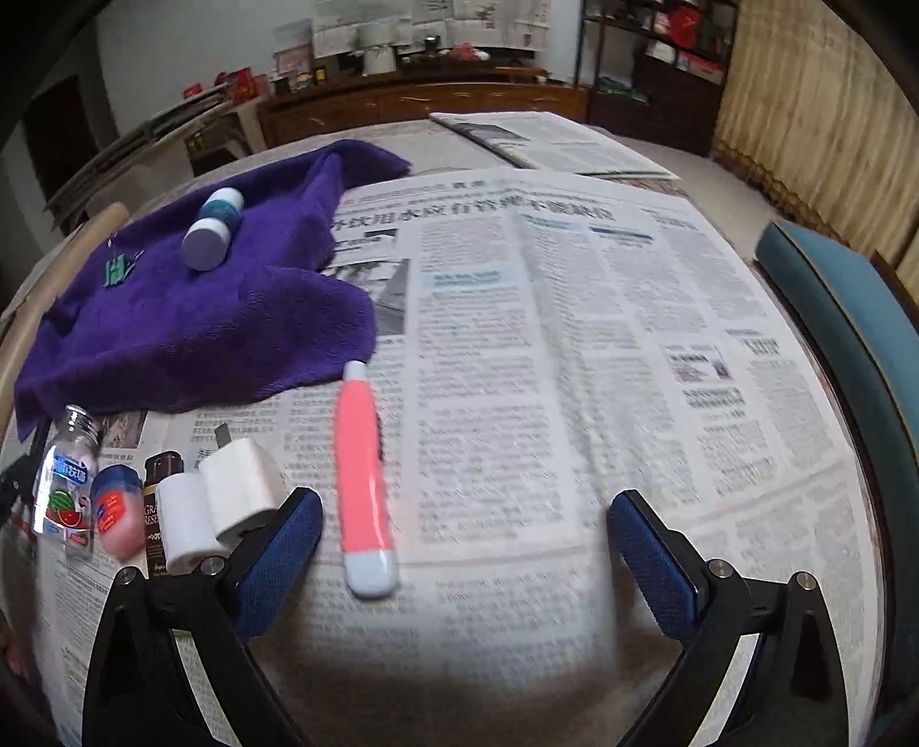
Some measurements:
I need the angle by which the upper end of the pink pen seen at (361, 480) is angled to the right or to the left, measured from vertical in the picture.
to the left by 5 degrees
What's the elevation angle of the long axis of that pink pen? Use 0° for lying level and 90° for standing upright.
2 degrees
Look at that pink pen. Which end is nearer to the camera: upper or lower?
the lower end
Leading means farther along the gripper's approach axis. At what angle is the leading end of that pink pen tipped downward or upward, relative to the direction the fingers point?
upward by 45 degrees
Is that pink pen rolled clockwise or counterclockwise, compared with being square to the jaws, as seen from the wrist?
counterclockwise
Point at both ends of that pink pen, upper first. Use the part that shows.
(354, 361) and (376, 599)
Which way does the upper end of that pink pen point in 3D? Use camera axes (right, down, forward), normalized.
x=-0.18, y=-0.82, z=0.55
